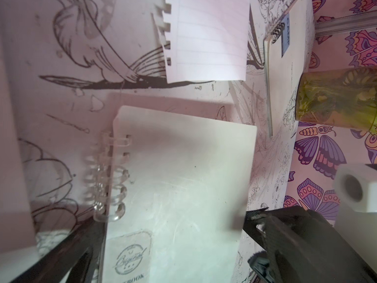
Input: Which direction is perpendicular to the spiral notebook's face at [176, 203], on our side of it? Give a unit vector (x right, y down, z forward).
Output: (0.59, 0.18, -0.78)
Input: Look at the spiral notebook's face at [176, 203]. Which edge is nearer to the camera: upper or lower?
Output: the upper edge
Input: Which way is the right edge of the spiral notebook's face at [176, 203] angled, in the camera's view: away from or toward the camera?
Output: away from the camera
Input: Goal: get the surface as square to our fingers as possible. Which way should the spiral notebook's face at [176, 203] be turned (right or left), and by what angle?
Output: turn it left by 36°
